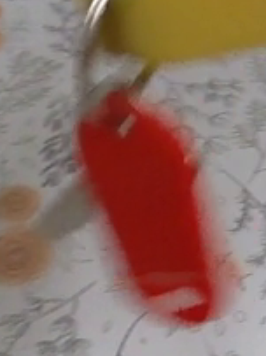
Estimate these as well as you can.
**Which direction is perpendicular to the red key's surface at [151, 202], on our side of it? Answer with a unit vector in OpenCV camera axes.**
x=-0.22, y=0.49, z=-0.84

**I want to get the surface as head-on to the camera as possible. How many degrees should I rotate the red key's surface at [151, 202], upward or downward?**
Turn it 32° upward

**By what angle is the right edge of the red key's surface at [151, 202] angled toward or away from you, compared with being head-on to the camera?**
13° toward me

